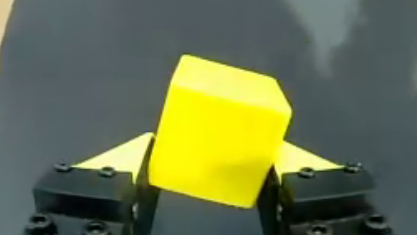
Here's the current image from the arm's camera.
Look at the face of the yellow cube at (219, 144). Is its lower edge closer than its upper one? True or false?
False.
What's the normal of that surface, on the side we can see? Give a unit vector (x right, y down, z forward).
x=-0.12, y=0.36, z=-0.92
